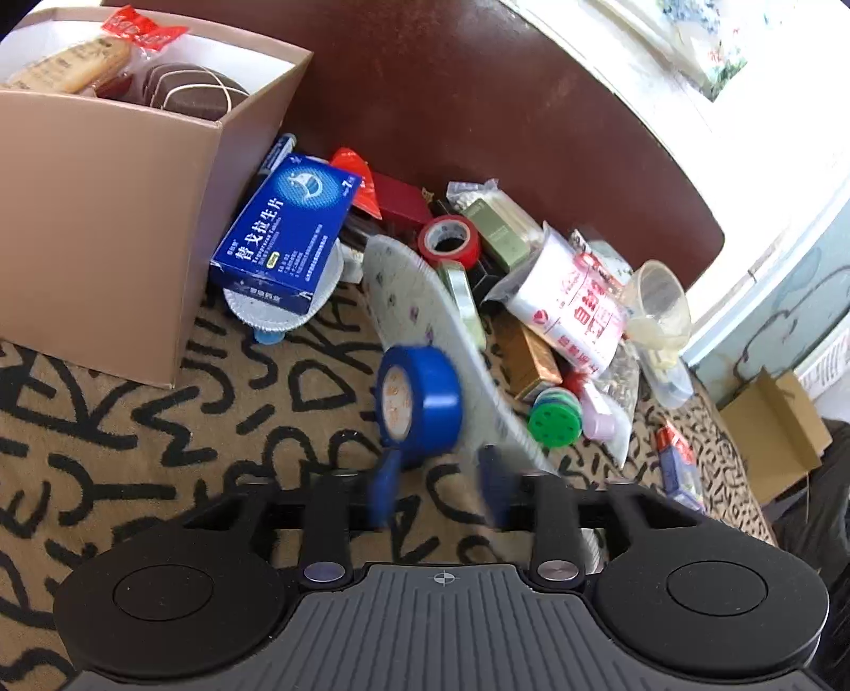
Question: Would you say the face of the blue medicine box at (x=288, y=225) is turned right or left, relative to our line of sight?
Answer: Right

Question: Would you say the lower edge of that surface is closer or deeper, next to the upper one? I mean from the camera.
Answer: Closer

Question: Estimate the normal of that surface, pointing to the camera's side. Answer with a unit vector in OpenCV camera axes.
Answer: x=0.39, y=-0.49, z=-0.78

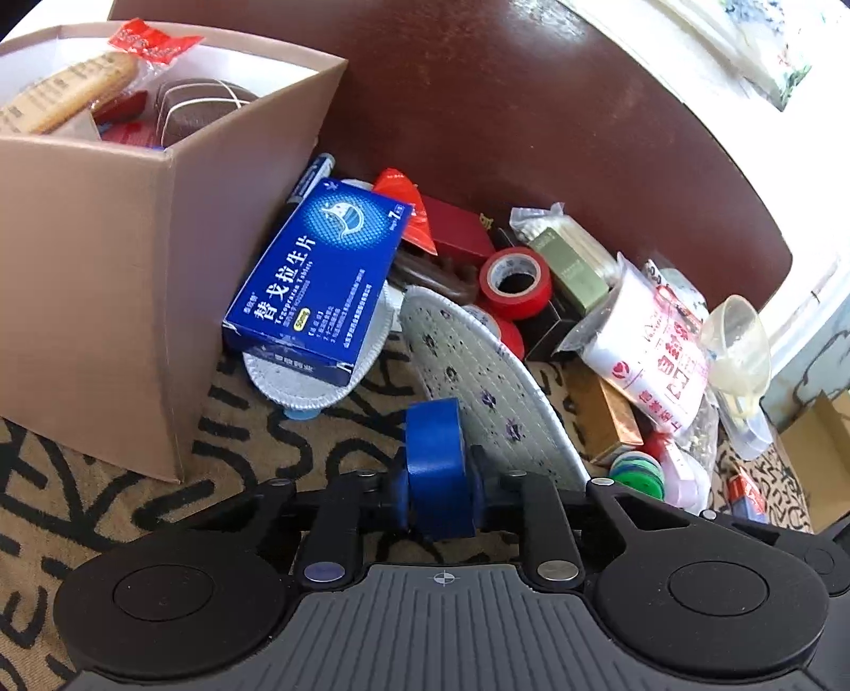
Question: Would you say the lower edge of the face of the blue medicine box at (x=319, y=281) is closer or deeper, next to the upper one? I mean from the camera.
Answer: Closer

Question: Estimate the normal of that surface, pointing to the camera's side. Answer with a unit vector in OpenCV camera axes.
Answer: x=0.28, y=-0.53, z=-0.80

